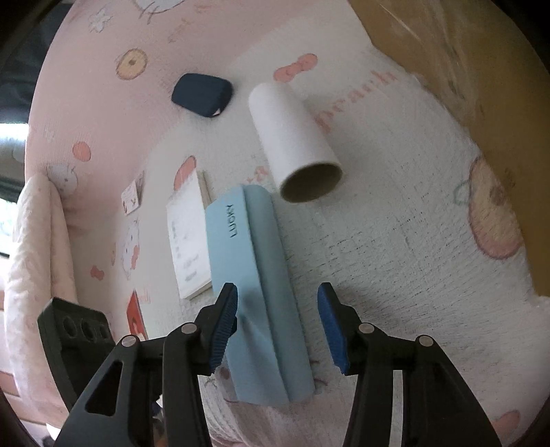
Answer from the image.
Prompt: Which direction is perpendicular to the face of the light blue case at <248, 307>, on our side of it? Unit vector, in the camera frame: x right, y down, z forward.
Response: [-0.58, -0.22, -0.79]

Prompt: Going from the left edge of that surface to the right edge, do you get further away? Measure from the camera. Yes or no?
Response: No.

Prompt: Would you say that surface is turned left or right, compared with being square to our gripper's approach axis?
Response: Left.

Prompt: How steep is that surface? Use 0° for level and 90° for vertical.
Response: 1 degree.

